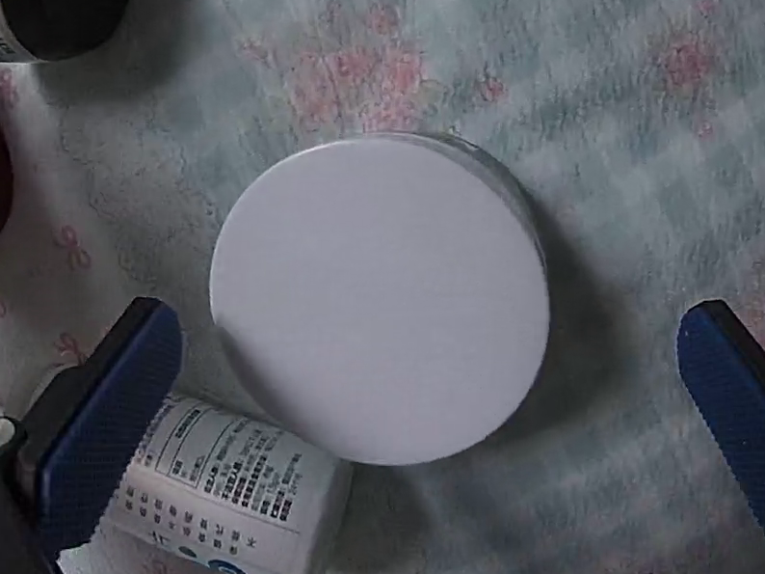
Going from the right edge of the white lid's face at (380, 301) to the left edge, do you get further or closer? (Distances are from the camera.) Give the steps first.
Normal (right, down, forward): [-0.20, 0.27, -0.94]
Result: further
